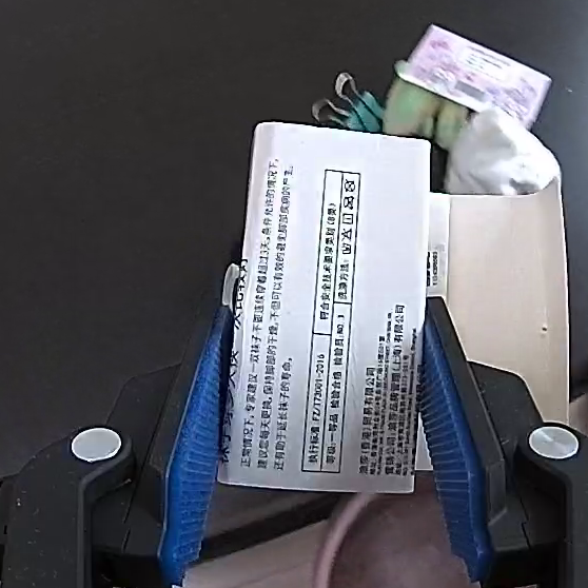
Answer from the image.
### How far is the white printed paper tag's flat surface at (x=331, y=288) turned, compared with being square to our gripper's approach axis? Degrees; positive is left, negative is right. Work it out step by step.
Normal (right, down, forward): [0.19, -0.18, -0.96]
Fingers: [0.03, -0.45, 0.89]
Result: -16

